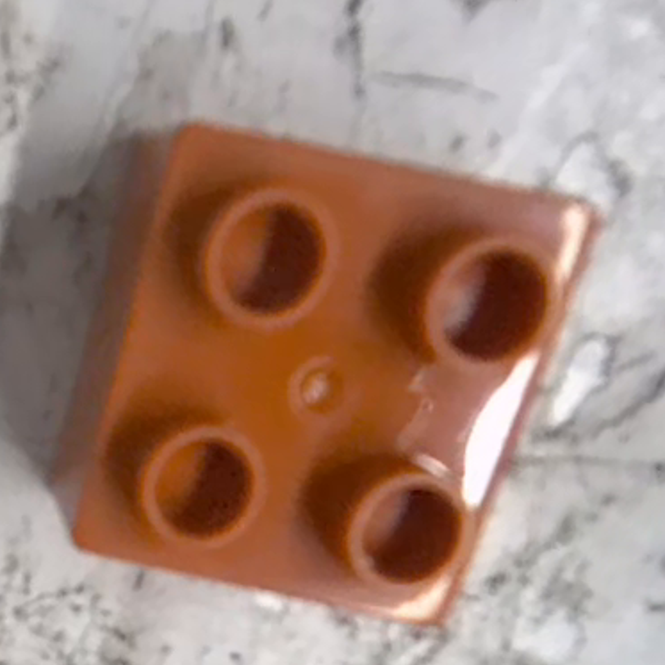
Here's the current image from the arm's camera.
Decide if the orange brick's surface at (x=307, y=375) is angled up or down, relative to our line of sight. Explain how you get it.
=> Normal (right, down, forward): [0.32, 0.15, -0.94]
Result: down
